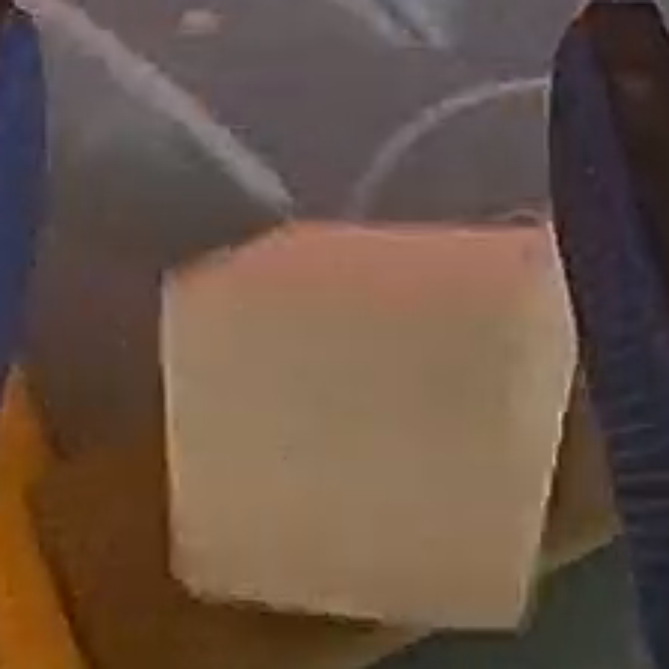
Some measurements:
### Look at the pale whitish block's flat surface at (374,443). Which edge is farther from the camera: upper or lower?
Lower

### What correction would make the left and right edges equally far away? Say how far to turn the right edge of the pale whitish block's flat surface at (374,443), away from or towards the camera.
Turn it away from the camera by 13°

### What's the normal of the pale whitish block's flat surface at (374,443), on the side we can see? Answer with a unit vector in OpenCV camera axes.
(-0.22, 0.37, -0.90)

